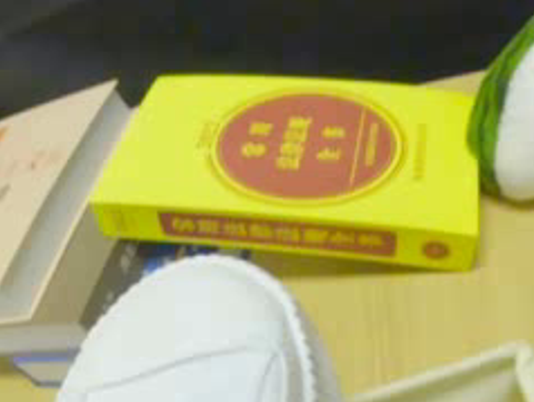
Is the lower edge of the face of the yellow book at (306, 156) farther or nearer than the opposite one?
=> Nearer.
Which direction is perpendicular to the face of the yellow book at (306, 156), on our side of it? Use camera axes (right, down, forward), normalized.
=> x=-0.08, y=-0.68, z=-0.73
